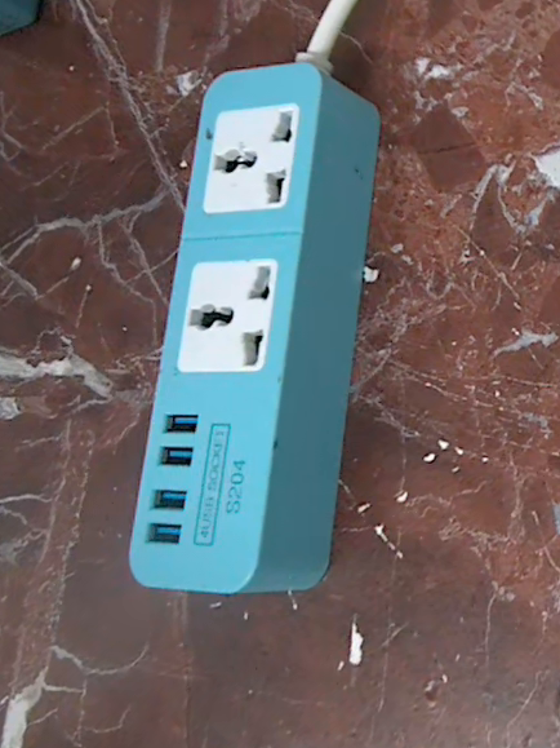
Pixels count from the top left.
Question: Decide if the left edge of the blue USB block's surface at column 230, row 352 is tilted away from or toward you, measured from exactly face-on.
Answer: away

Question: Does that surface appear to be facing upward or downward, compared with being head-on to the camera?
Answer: up

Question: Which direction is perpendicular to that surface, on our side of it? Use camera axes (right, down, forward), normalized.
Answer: x=-0.65, y=-0.17, z=-0.74

